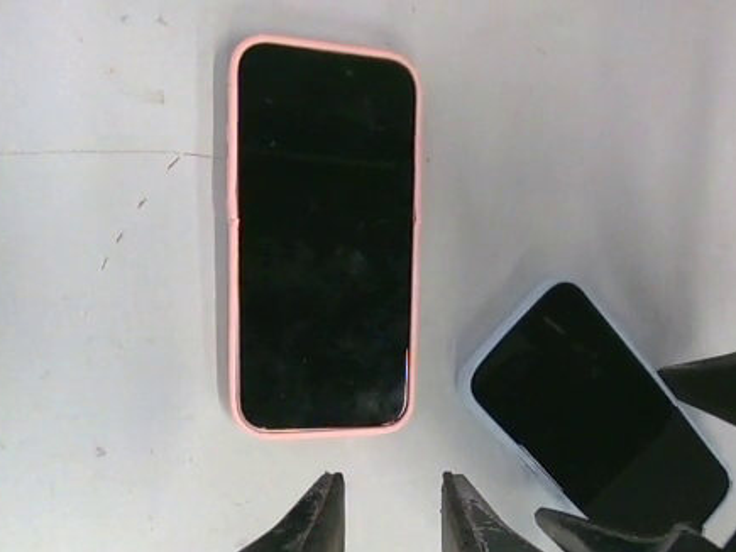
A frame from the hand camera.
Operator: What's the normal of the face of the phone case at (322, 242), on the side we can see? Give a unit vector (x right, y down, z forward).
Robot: x=0.24, y=-0.06, z=-0.97
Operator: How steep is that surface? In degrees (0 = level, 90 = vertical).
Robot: 0 degrees
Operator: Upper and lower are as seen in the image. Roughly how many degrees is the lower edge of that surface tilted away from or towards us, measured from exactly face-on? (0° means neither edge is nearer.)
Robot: towards us by 6 degrees
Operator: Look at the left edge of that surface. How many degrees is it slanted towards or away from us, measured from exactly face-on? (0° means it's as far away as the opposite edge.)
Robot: towards us by 10 degrees
